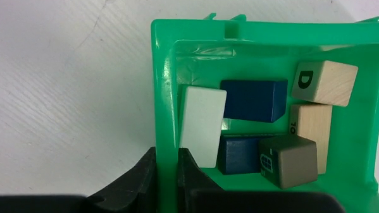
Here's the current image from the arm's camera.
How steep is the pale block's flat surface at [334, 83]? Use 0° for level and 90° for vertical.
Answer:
7 deg.
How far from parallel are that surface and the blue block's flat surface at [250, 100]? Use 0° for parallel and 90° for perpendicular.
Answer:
47 deg.
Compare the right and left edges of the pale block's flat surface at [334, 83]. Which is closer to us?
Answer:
The left edge.
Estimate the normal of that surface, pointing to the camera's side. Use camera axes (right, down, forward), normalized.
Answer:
[0.14, 0.21, -0.97]
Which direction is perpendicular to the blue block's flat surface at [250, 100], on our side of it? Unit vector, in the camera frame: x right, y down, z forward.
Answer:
[-0.63, 0.11, -0.77]
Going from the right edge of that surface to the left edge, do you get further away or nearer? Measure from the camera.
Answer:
Further away.
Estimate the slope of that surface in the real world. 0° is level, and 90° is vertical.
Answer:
51 deg.
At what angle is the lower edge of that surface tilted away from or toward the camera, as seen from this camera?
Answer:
Away from the camera by 6 deg.
